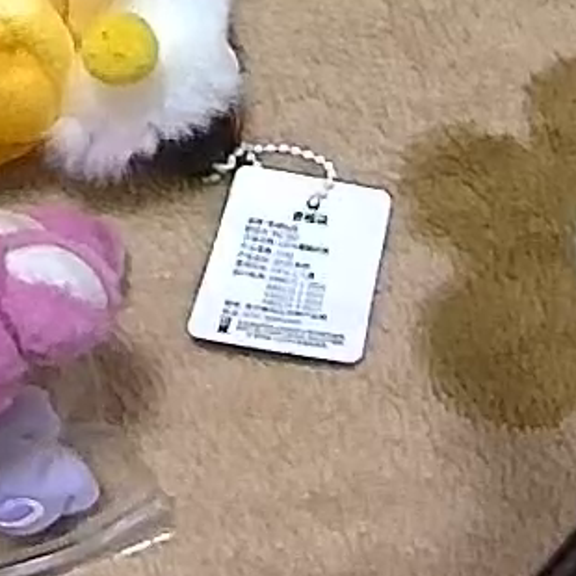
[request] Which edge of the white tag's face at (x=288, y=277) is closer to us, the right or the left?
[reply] the left edge
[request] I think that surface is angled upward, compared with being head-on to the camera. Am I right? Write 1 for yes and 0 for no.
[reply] 1
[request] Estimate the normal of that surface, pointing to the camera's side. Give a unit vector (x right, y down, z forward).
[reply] (0.14, -0.41, -0.90)
